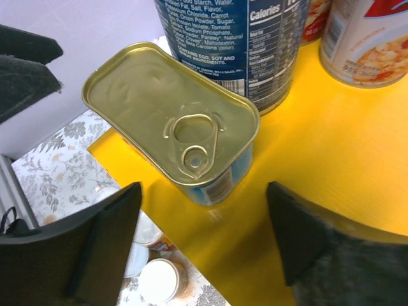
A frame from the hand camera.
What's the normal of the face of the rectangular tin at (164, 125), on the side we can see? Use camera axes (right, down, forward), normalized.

[-0.11, -0.46, -0.88]

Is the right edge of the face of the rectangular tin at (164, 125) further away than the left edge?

nope

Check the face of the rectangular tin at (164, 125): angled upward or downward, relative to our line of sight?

up

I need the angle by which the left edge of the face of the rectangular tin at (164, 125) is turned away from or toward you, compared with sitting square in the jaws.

away by 5°

